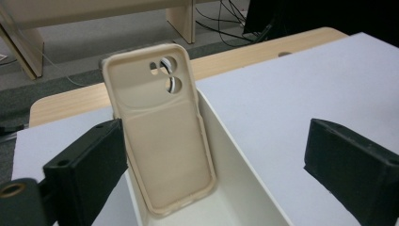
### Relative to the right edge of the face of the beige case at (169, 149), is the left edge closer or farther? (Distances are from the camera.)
Closer

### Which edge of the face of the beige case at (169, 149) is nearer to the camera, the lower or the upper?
Upper

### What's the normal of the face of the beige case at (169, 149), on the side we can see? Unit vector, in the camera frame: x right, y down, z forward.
[0.30, 0.09, -0.95]

